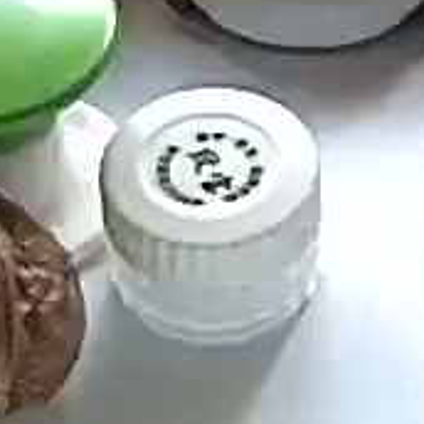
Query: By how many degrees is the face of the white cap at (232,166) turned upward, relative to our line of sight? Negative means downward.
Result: 39
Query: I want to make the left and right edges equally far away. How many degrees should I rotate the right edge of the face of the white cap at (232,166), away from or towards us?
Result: turn it away from us by 4 deg
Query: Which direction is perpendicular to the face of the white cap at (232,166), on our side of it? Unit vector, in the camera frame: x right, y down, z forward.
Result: x=-0.07, y=-0.60, z=-0.79
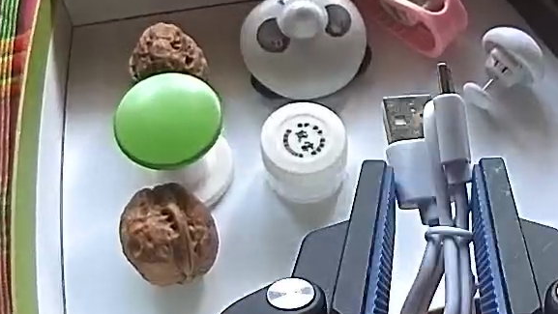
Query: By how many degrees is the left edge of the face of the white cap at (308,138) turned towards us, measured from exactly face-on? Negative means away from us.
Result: -1
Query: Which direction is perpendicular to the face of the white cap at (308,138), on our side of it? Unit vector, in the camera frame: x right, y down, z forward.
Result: x=-0.06, y=-0.49, z=-0.87
